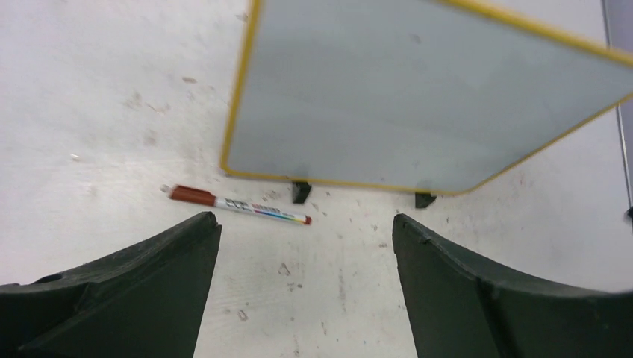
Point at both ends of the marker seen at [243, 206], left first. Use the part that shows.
[170, 191] and [311, 221]
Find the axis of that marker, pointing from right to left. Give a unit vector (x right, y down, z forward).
(-0.92, -0.24, -0.32)
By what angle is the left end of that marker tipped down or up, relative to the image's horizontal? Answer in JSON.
{"direction": "up", "degrees": 12}
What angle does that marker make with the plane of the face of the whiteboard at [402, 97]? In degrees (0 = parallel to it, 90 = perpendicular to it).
8°
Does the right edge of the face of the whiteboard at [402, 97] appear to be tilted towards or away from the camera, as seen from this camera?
Away
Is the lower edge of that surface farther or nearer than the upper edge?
Farther
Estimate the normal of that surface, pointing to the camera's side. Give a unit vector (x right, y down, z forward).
(0.08, 0.88, -0.47)
